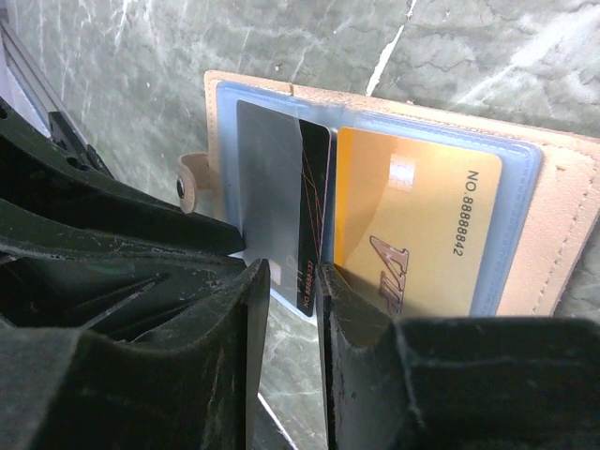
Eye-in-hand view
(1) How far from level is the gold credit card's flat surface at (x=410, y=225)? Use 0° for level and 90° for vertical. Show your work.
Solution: Normal (right, down, forward): [-0.72, 0.29, -0.63]
Up: [-0.71, 0.28, -0.65]
Result: 2 degrees
